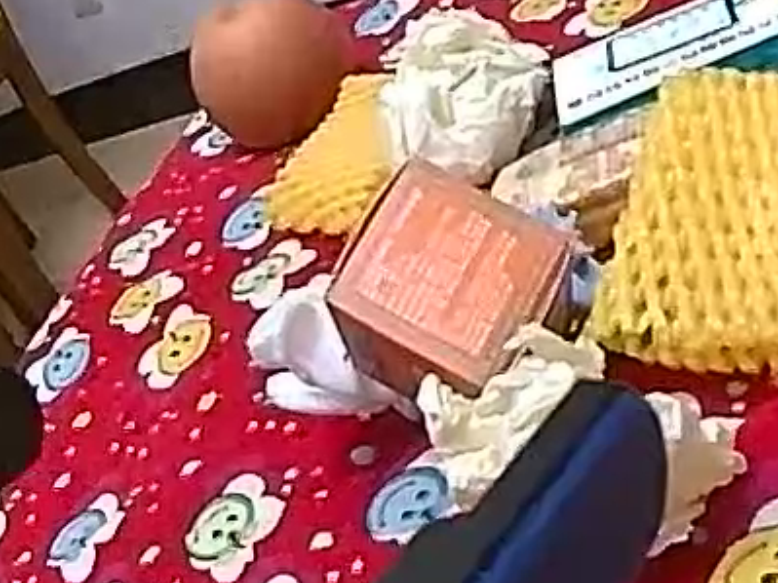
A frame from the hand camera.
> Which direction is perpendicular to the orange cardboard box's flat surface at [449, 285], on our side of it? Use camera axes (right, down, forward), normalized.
(-0.12, -0.40, -0.91)
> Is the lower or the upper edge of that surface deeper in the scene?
Upper.
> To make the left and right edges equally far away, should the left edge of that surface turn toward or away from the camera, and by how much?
Turn it toward the camera by 5°.
